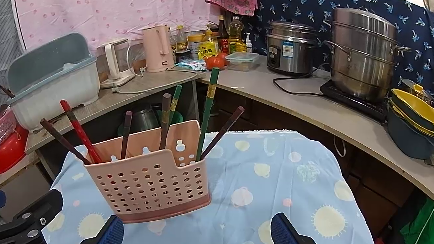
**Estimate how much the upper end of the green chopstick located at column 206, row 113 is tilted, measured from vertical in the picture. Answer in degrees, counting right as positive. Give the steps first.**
Ends: upper column 216, row 66; lower column 197, row 161
Result: 11

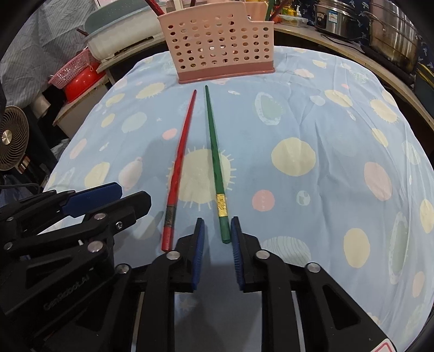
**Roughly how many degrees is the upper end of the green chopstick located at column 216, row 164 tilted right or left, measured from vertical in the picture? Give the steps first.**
Ends: upper column 206, row 85; lower column 226, row 244
Result: Left by 7°

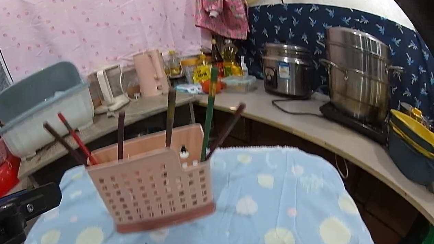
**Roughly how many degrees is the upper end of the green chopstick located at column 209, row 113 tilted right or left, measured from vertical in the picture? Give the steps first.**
Ends: upper column 215, row 66; lower column 202, row 161
Result: Right by 7°

